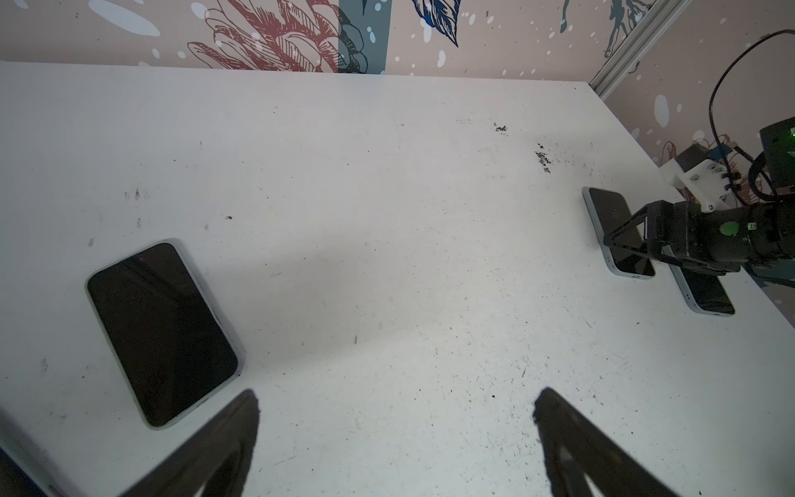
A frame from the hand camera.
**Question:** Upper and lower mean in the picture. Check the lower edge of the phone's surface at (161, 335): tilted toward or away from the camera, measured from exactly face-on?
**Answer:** Toward the camera

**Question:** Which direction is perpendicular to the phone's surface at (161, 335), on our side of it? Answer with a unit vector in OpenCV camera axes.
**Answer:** x=0.23, y=-0.46, z=-0.86

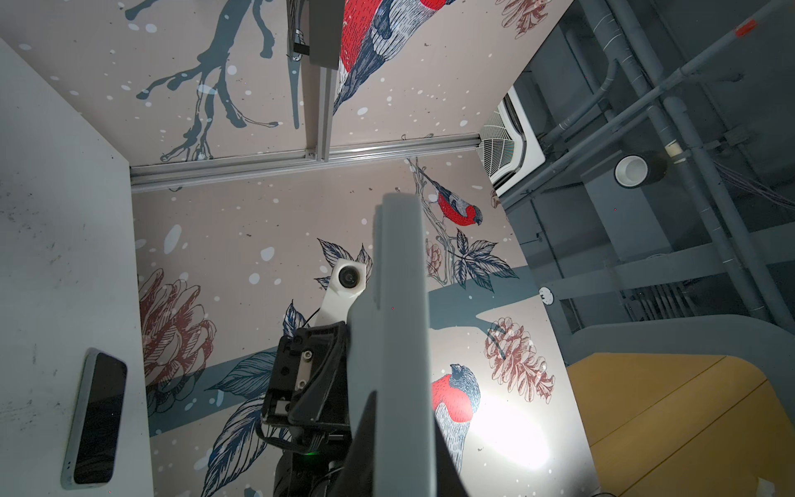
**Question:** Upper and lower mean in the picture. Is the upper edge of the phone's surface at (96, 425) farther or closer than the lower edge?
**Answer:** Farther

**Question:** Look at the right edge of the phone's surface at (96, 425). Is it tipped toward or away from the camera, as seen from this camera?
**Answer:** Away from the camera

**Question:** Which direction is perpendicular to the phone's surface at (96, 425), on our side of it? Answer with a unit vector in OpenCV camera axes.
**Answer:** x=0.92, y=-0.21, z=0.33

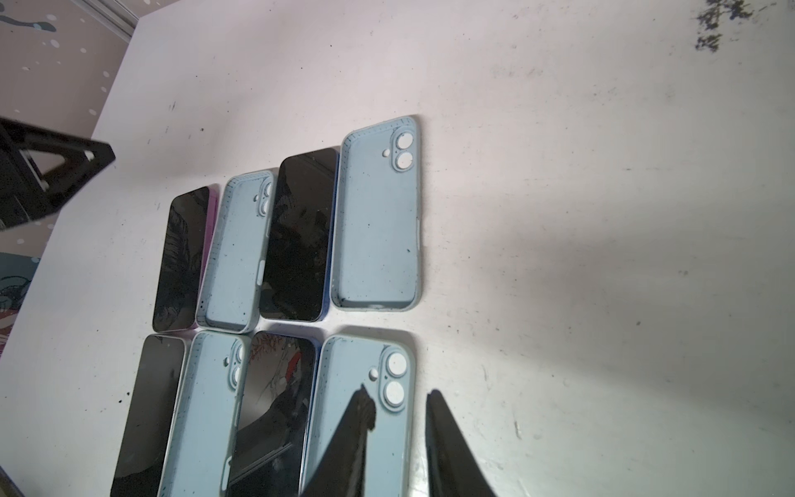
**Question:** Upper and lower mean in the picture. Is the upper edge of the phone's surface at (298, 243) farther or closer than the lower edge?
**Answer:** Farther

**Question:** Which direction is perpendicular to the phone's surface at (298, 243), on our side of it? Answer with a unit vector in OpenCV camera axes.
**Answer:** x=-0.37, y=-0.22, z=-0.90

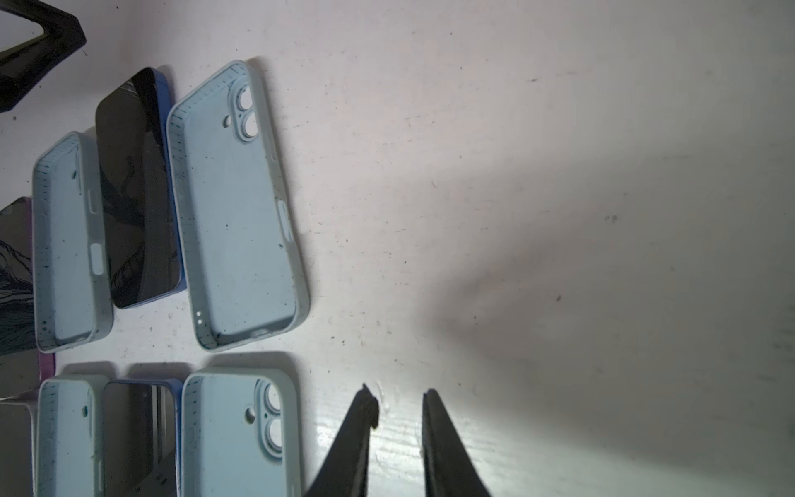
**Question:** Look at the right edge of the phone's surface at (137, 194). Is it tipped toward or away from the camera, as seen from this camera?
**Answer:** Toward the camera

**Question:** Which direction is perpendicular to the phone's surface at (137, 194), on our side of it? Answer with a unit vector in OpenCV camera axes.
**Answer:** x=-0.32, y=-0.04, z=-0.95

